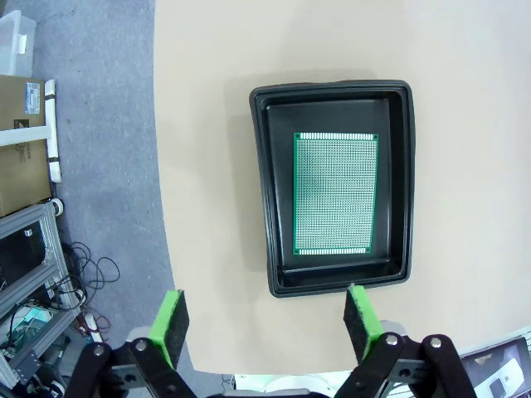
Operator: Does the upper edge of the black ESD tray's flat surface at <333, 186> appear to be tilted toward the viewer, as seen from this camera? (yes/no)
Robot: yes
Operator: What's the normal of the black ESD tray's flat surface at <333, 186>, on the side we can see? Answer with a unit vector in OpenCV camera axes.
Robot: (-0.04, 0.26, -0.96)
